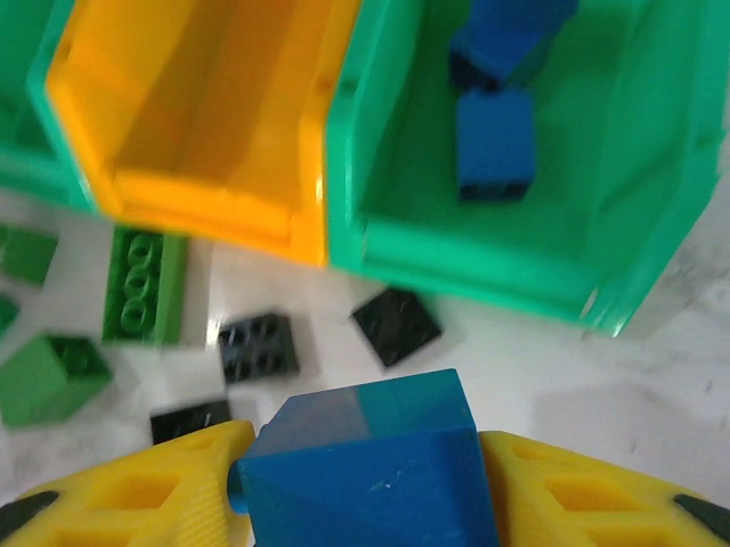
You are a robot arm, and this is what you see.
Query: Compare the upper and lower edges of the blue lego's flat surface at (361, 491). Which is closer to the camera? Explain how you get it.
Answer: Normal (right, down, forward): x=-0.08, y=0.11, z=-0.99
Result: Upper.
